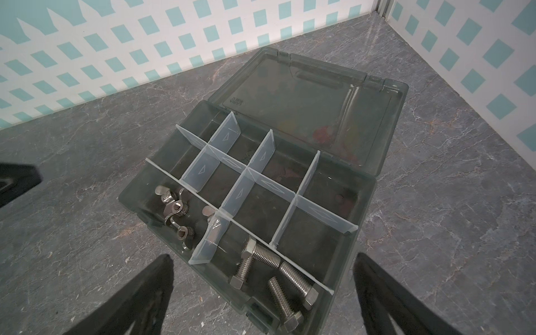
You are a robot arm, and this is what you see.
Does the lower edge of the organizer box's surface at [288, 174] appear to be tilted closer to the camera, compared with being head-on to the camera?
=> yes
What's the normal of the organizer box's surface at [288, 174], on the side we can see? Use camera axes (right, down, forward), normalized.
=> x=-0.12, y=-0.43, z=-0.89
